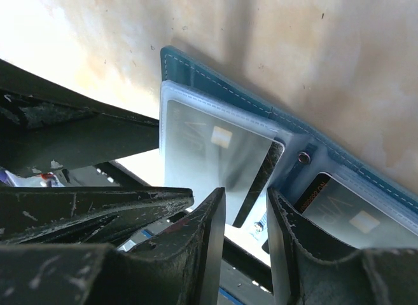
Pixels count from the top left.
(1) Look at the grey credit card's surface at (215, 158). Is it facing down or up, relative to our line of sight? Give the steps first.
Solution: Normal (right, down, forward): (-0.37, 0.67, -0.64)
Result: down
